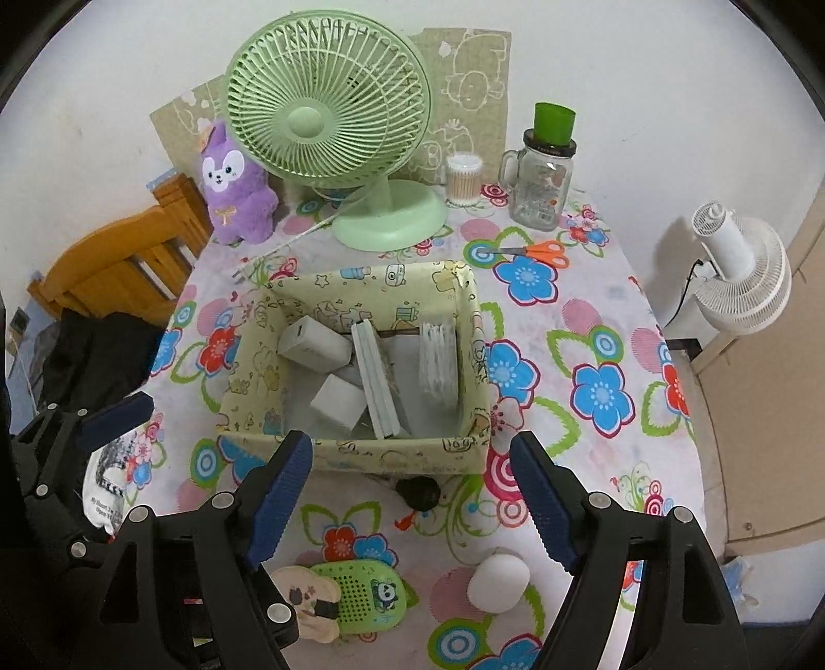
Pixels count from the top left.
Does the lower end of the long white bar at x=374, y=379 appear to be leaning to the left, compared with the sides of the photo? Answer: No
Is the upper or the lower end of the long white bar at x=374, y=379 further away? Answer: Upper
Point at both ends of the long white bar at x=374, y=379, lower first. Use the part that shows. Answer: x=391, y=437 and x=359, y=321
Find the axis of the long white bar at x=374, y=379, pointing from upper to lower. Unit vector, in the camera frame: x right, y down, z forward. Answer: [0.29, 0.74, -0.60]
